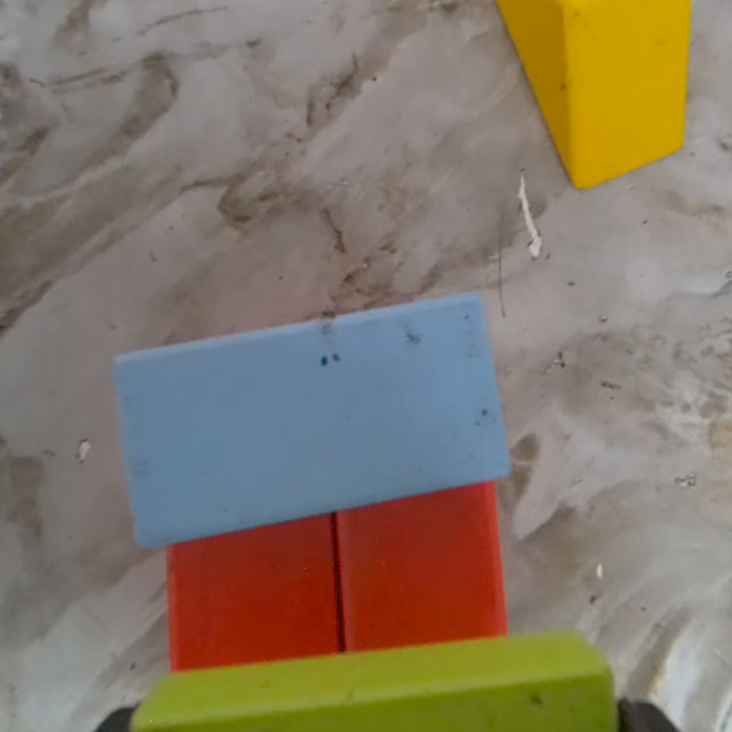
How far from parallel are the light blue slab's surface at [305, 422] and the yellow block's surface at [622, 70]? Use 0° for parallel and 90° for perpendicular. 45 degrees
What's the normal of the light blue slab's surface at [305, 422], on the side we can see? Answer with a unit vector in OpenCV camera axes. x=0.02, y=-0.07, z=-1.00
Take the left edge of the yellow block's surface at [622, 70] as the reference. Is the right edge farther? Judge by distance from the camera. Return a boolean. true
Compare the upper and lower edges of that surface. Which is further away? lower
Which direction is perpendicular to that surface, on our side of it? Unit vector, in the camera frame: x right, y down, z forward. x=0.27, y=0.60, z=-0.75
